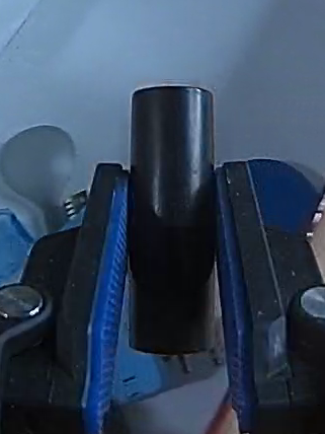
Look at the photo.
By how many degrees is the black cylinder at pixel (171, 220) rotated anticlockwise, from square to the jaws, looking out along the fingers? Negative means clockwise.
0
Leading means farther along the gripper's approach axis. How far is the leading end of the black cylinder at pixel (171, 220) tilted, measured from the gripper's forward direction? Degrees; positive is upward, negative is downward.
58
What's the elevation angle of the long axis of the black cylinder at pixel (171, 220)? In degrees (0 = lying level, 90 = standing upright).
20°
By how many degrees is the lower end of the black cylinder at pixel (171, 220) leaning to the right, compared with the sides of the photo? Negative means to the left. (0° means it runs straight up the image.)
0
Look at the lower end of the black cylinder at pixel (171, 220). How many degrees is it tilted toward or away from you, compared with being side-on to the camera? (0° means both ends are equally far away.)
Away from me by 1°
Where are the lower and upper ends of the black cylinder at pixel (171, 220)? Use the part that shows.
(170, 355) and (172, 85)
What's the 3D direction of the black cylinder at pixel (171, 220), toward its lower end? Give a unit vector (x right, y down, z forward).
x=-0.01, y=1.00, z=0.02
